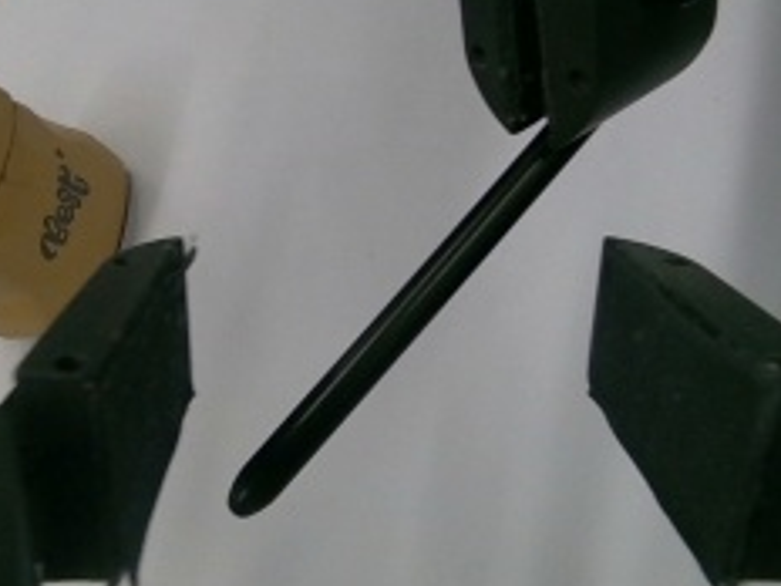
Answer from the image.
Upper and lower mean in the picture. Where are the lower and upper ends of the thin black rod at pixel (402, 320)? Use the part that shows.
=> (234, 510) and (569, 128)
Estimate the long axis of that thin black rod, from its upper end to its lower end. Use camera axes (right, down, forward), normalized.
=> x=-0.65, y=0.74, z=-0.16
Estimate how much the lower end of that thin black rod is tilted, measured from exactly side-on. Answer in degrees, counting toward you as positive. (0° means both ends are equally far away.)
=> 9
